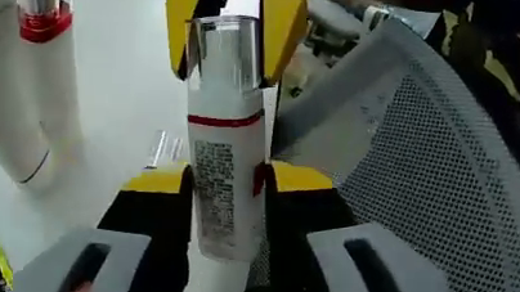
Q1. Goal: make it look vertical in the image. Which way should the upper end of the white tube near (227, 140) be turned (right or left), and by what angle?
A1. turn it 2° right

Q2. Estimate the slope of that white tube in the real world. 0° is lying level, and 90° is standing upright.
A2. 54°

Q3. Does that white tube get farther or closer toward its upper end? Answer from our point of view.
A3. closer

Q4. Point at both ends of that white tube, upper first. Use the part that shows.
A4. (224, 16) and (230, 261)

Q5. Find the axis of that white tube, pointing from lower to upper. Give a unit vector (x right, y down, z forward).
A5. x=-0.01, y=-0.94, z=-0.35

